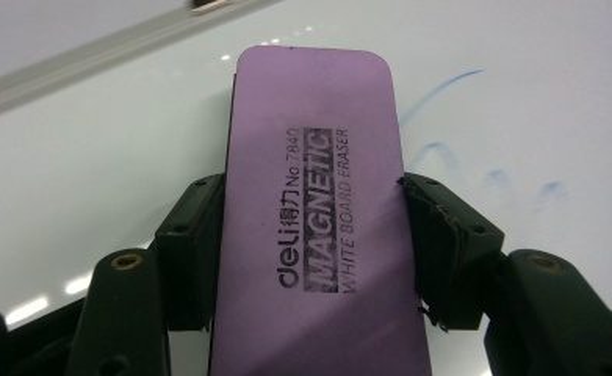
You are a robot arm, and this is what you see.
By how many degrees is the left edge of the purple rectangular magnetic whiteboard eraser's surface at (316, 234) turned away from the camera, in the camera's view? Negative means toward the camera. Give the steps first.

Normal (right, down, forward): (0.12, -0.37, -0.92)
Result: -9

